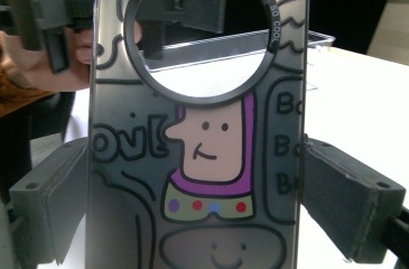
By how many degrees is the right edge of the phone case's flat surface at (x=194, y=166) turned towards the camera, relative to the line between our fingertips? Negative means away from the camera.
3

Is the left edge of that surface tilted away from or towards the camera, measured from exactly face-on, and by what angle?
3 degrees towards the camera

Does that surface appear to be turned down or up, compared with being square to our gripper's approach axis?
up

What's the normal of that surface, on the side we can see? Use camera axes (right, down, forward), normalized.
[0.10, 0.03, -1.00]

